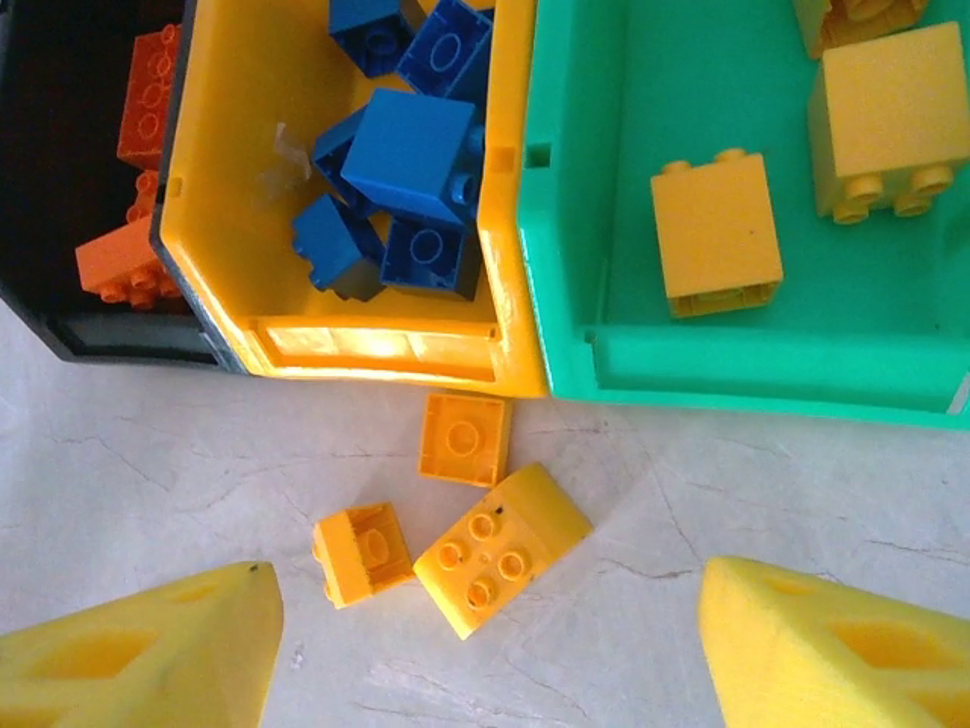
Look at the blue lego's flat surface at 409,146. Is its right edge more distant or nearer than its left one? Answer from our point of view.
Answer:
nearer
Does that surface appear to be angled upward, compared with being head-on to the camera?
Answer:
yes
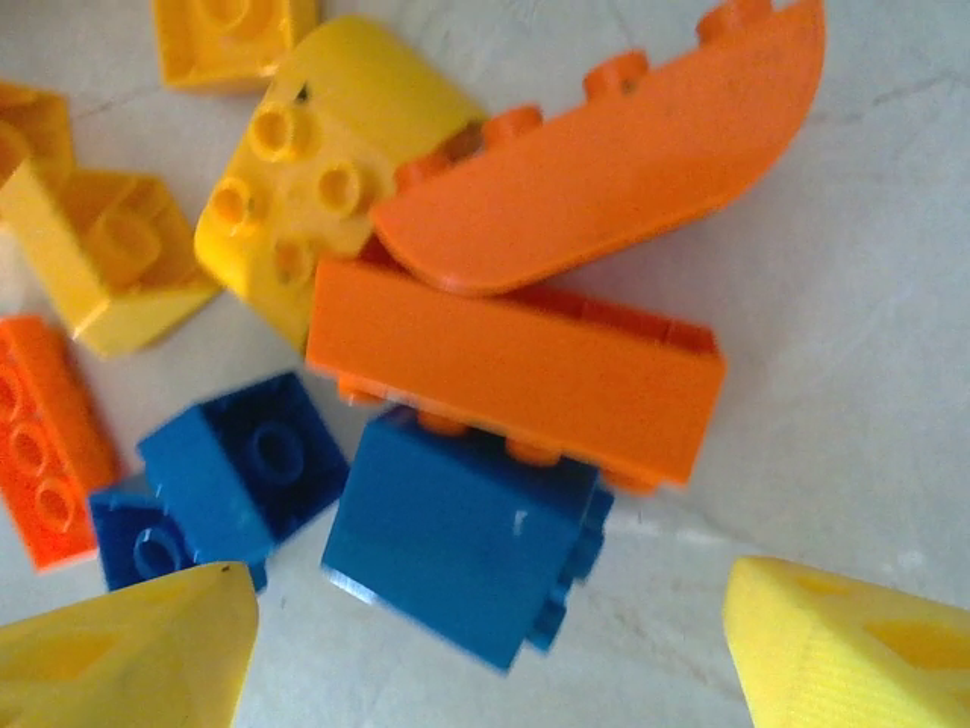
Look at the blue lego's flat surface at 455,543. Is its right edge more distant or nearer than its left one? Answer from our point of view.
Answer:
nearer
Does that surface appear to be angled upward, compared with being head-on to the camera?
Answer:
no
